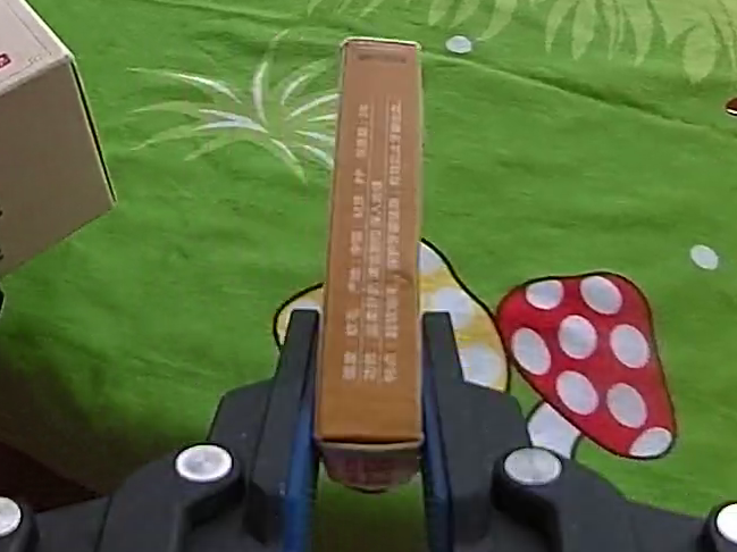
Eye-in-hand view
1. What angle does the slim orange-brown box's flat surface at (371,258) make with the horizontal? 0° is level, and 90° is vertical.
4°
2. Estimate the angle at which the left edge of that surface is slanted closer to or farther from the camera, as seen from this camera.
closer by 2°
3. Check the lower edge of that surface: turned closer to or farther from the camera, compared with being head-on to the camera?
closer
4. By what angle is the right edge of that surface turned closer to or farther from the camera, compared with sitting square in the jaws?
farther by 2°
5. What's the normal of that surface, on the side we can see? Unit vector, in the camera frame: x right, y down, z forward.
x=0.03, y=-0.46, z=-0.89
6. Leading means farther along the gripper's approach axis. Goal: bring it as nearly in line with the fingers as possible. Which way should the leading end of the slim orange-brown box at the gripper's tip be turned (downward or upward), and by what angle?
turn it down by 37°
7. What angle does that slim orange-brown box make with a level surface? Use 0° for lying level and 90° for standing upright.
4°
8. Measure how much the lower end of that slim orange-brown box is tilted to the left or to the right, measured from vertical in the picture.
left by 3°
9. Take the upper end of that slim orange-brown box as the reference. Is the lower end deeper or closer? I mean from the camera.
closer
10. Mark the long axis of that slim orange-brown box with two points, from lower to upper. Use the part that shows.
(361,489) and (384,38)
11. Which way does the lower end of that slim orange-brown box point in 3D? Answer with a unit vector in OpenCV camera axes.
x=-0.05, y=0.88, z=-0.46
